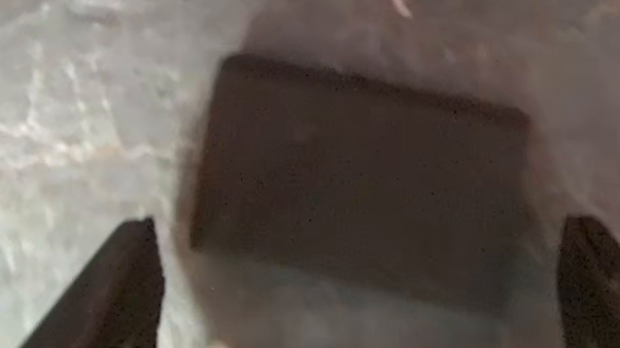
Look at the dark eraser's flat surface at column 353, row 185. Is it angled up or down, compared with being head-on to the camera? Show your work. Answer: Normal (right, down, forward): [-0.17, 0.28, -0.95]
Result: Down
